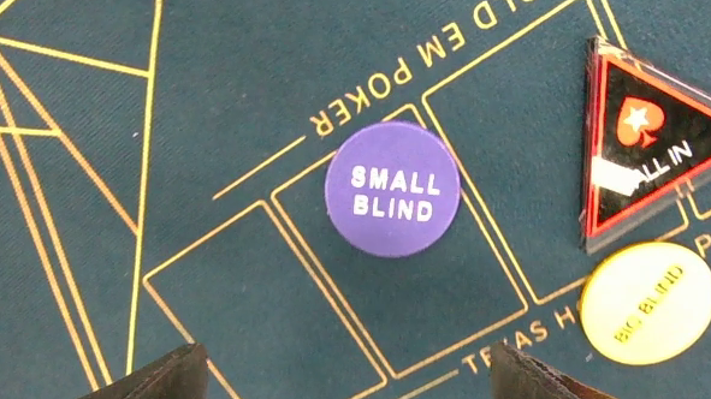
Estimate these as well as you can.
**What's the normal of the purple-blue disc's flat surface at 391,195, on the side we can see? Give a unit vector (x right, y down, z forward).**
x=-0.05, y=0.18, z=-0.98

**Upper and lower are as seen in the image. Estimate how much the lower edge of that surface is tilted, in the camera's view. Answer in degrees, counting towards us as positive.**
-10

